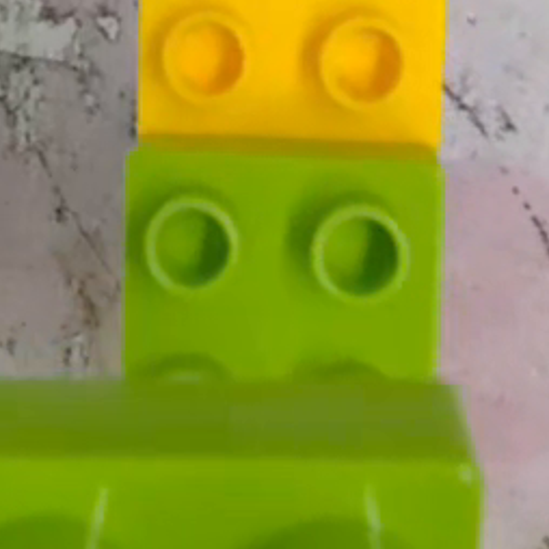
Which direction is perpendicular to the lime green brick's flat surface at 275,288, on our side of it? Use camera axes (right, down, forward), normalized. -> x=0.10, y=0.26, z=-0.96
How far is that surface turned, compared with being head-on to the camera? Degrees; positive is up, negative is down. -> -16
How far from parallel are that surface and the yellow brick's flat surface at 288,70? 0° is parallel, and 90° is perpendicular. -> 16 degrees
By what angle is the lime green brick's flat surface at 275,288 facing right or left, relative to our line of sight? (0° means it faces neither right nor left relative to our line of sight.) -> 6 degrees right
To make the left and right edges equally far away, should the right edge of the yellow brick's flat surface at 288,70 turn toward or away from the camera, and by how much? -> turn it 3 degrees away from the camera
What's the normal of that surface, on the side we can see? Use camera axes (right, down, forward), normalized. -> x=-0.07, y=0.04, z=-1.00
